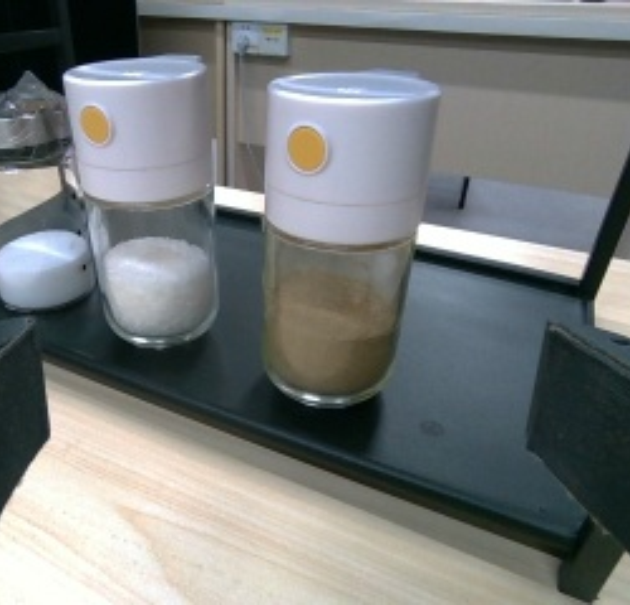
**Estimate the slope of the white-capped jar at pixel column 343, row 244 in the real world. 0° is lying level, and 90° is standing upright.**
89°.

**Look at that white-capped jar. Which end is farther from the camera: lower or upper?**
Lower.

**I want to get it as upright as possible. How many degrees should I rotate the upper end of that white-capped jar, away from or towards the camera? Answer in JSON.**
{"turn": "away", "degrees": 1}

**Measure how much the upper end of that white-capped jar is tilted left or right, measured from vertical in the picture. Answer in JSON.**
{"direction": "right", "degrees": 7}

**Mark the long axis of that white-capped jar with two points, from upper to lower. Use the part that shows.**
column 363, row 71 and column 324, row 406

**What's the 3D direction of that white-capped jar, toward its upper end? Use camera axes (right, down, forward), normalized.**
x=0.08, y=-0.84, z=-0.53

